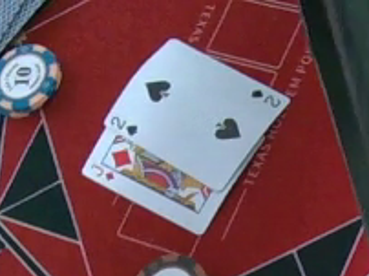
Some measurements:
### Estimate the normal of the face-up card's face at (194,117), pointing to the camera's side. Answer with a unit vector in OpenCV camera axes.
(-0.44, -0.53, -0.72)

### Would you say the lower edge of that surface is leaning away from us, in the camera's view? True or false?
false

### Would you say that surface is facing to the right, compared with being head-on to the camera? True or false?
false

